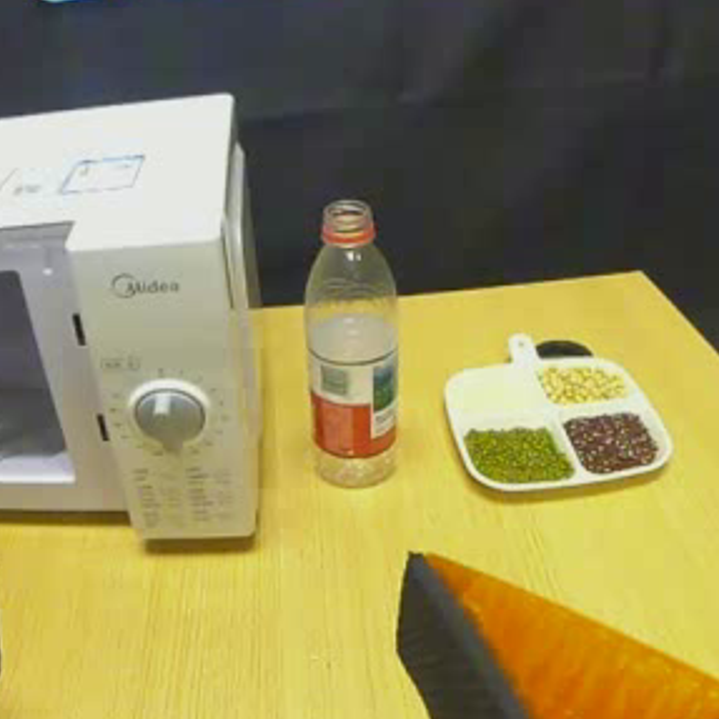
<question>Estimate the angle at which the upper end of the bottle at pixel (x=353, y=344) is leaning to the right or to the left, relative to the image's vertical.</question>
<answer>Left by 1 deg</answer>
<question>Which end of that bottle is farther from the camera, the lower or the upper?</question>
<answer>Lower</answer>
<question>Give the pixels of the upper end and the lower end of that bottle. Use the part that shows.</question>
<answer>(x=348, y=201) and (x=354, y=487)</answer>
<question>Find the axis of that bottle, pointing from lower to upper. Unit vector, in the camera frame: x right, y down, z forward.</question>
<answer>x=-0.02, y=-0.91, z=-0.41</answer>
